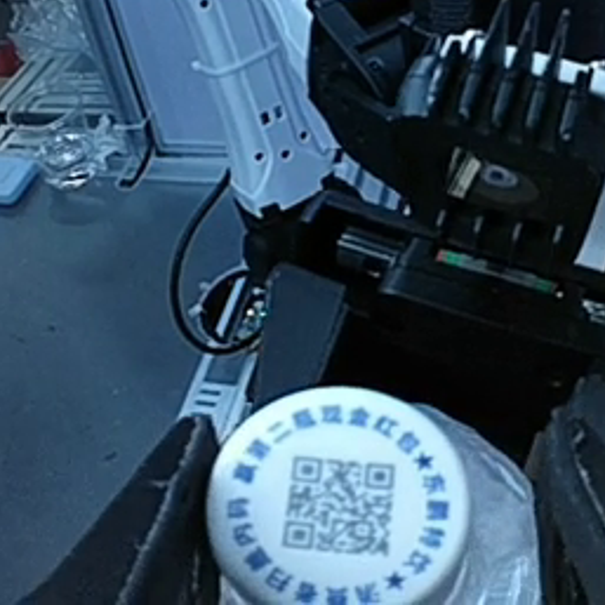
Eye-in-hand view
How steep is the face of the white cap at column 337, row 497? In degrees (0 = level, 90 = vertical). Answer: 19°
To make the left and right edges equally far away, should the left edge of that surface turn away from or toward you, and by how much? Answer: Turn it toward me by 7°
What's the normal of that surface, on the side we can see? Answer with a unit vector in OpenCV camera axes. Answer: (-0.15, -0.37, -0.92)
